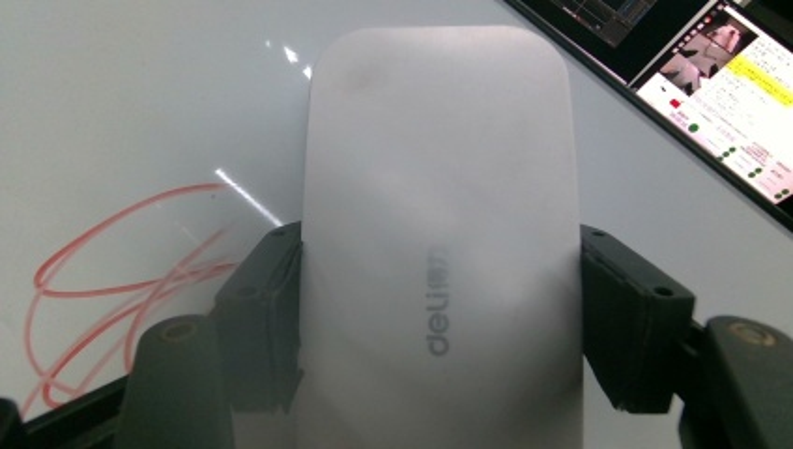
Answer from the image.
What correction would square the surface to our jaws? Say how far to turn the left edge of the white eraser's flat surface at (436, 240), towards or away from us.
Turn it 2 degrees towards us.
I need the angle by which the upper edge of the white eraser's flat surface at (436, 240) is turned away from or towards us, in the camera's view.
7 degrees away from us.
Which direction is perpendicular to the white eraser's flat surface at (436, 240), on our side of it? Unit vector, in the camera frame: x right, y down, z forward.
(-0.03, -0.15, -0.99)
